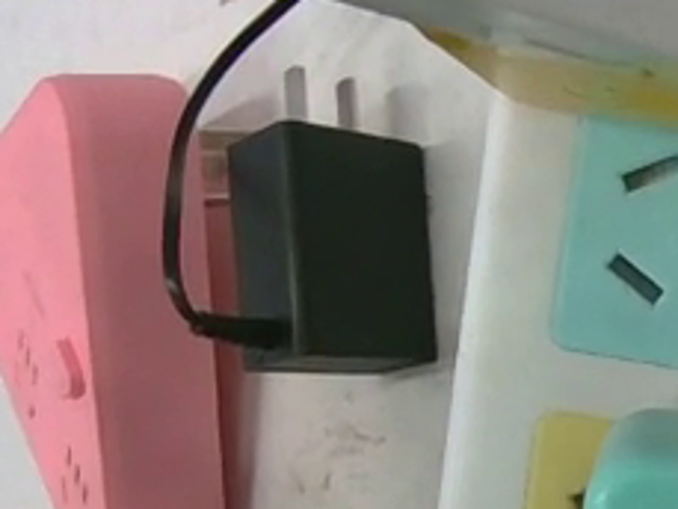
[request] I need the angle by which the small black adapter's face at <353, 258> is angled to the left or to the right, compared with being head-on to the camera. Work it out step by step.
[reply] Normal (right, down, forward): [0.52, -0.18, -0.84]
Result: 32° right.
